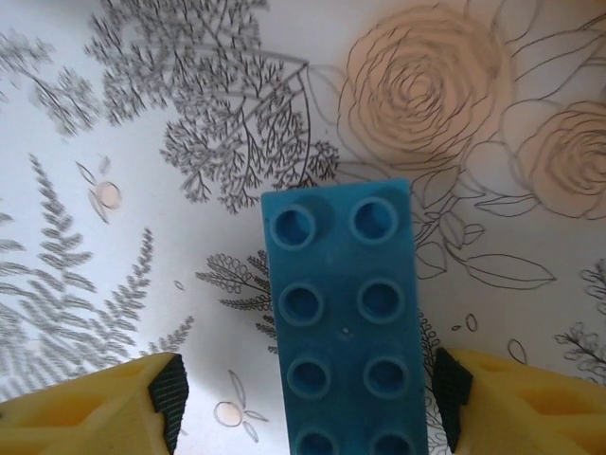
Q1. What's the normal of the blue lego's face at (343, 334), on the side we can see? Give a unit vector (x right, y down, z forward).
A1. [-0.18, 0.07, -0.98]

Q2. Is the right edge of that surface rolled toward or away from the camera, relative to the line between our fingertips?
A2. toward the camera

